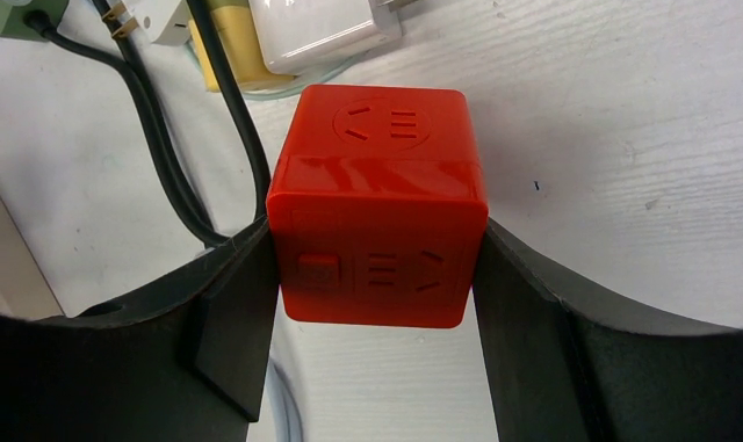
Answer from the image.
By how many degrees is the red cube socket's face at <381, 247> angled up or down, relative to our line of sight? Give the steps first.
Normal (right, down, forward): [-0.09, 0.65, -0.75]
Result: 44° down

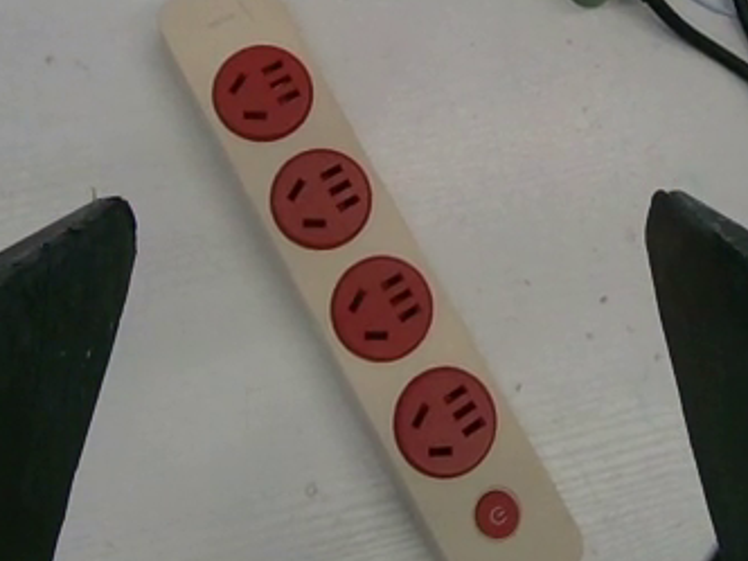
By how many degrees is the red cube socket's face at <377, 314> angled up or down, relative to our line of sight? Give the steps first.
Normal (right, down, forward): [0.18, -0.06, -0.98]
Result: 1° up

